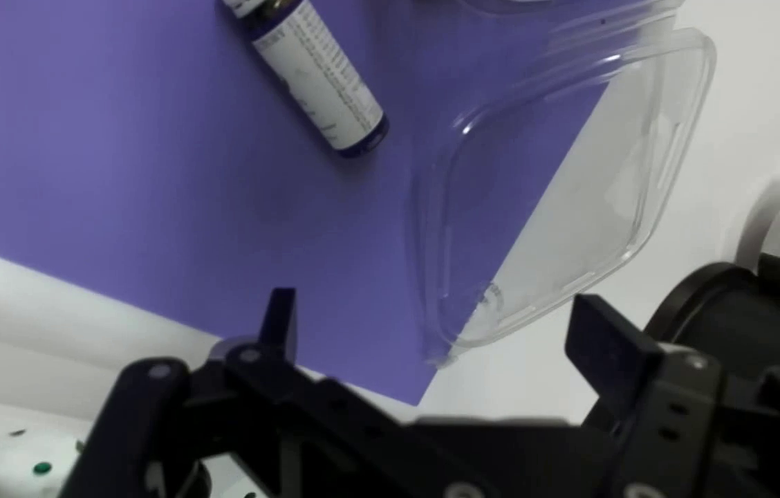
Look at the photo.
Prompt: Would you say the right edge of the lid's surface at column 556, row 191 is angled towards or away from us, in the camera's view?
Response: Away from us.

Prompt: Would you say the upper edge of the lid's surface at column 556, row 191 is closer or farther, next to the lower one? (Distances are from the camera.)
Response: Closer.

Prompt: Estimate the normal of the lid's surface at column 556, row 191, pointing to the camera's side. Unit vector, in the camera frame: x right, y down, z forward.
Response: [0.53, 0.29, -0.80]

